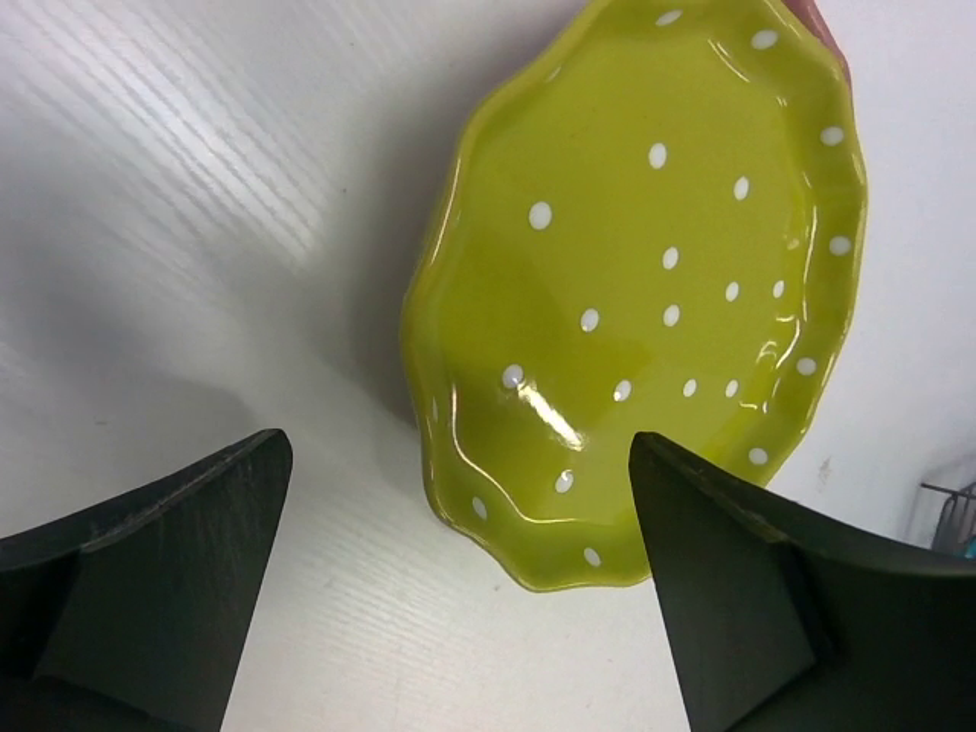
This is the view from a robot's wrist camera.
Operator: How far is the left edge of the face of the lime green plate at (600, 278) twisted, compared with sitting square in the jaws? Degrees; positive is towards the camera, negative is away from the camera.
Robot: 32
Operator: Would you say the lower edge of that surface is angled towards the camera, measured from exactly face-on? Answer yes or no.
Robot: no
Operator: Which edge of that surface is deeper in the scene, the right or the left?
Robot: right
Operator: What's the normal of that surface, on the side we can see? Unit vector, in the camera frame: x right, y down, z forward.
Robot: x=0.53, y=0.24, z=-0.81
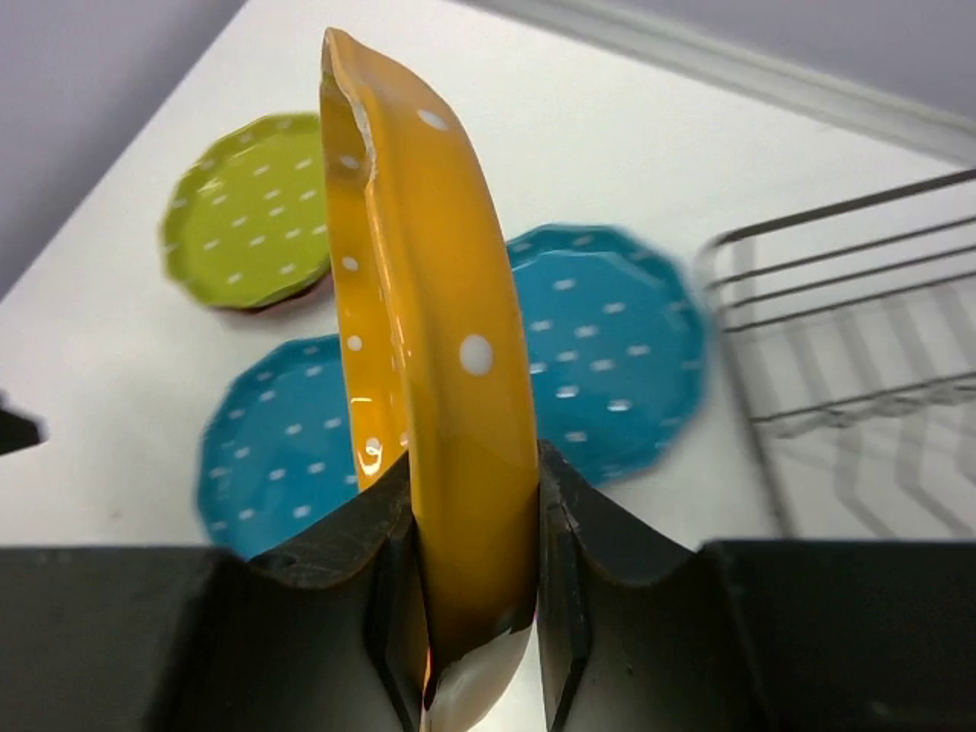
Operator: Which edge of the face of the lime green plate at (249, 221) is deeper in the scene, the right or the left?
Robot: left
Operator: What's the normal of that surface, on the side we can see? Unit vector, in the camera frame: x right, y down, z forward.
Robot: x=-0.23, y=-0.34, z=-0.91
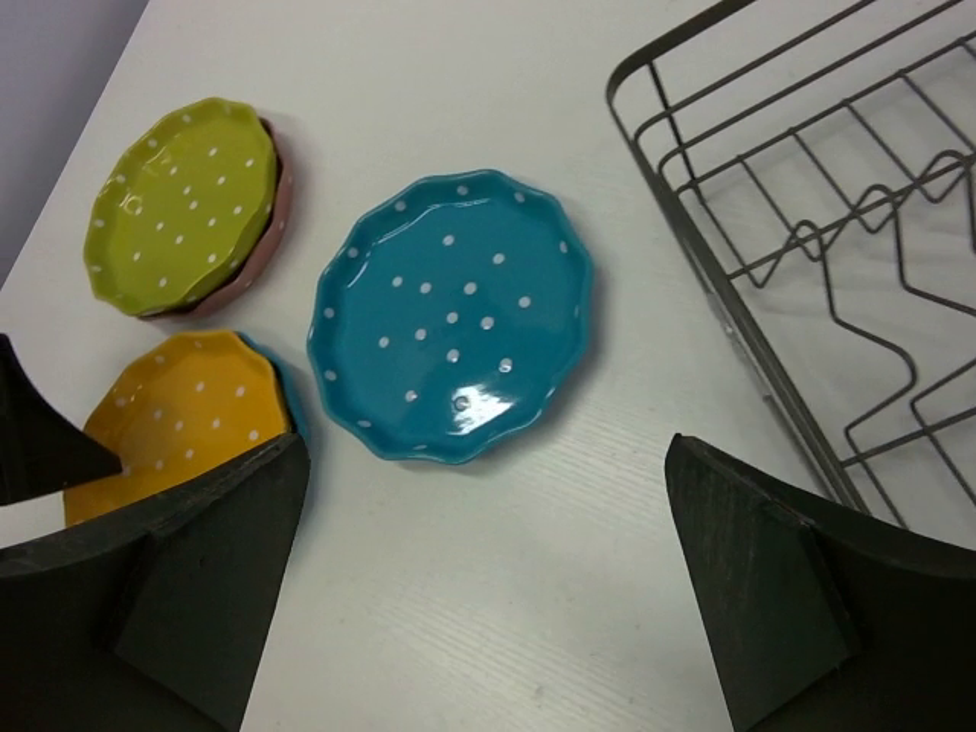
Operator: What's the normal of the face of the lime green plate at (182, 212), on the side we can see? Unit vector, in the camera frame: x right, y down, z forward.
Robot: x=-0.35, y=-0.29, z=-0.89
